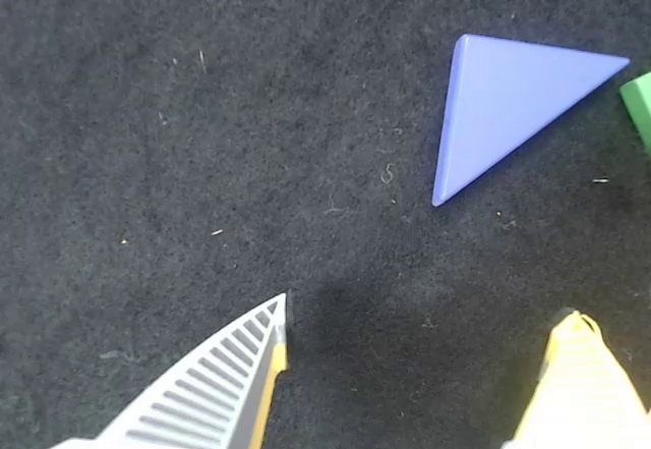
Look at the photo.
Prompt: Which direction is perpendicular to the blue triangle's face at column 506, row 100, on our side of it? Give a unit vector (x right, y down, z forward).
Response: [0.02, 0.01, -1.00]

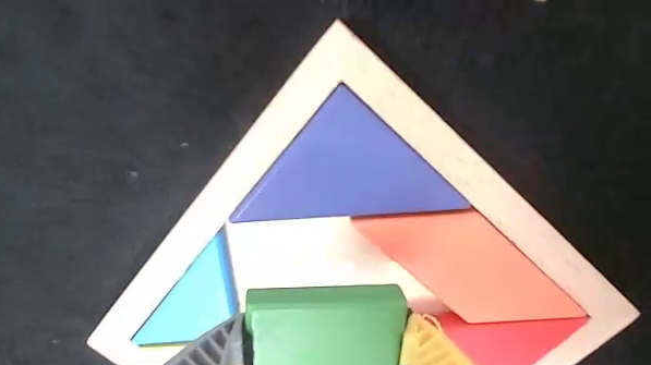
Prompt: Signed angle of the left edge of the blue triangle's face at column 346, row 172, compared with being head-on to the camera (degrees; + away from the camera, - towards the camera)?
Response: -4

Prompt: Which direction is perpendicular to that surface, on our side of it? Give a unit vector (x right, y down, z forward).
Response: [0.03, 0.26, -0.97]

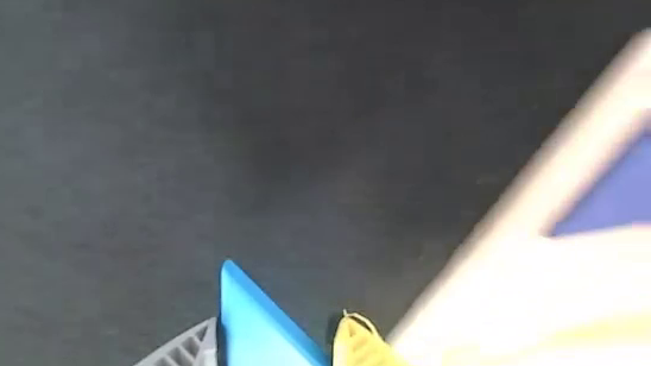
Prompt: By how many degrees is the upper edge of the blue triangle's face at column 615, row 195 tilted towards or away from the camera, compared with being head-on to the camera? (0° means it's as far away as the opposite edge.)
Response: towards the camera by 24 degrees

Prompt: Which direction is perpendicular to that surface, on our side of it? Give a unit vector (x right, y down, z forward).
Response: [-0.03, 0.34, -0.94]

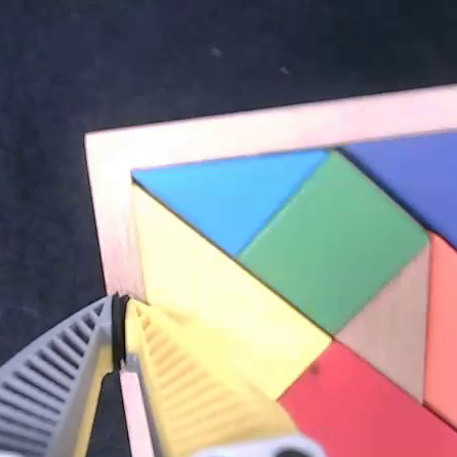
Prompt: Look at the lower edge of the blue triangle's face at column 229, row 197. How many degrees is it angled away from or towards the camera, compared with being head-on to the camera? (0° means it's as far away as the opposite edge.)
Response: away from the camera by 8 degrees

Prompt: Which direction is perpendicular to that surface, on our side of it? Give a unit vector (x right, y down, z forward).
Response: [0.13, 0.20, -0.97]

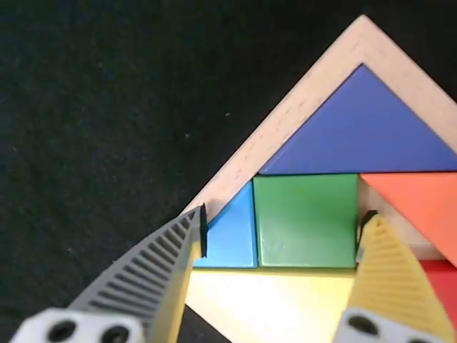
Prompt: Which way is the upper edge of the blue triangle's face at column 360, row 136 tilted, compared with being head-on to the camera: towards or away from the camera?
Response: towards the camera

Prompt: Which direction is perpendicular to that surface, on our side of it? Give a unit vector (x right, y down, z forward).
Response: [-0.15, 0.27, -0.95]

